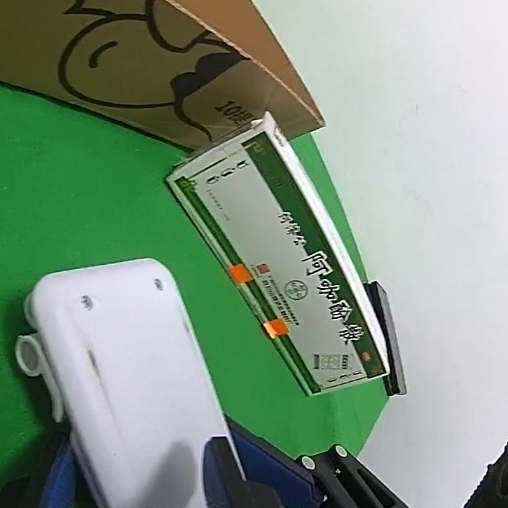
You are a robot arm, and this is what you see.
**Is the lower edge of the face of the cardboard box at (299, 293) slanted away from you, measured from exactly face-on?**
Yes

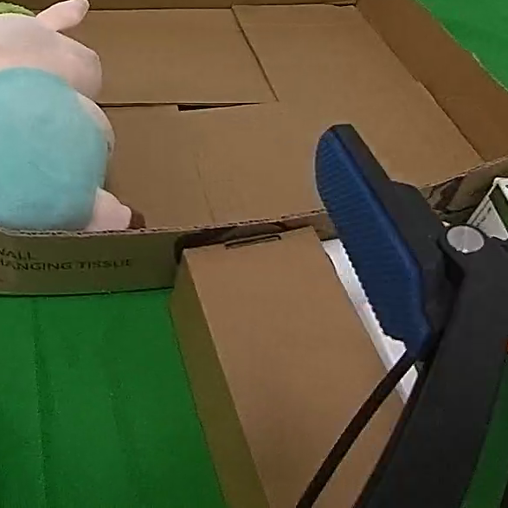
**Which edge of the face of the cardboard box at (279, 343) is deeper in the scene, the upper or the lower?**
Upper

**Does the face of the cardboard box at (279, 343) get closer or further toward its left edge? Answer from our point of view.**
Closer

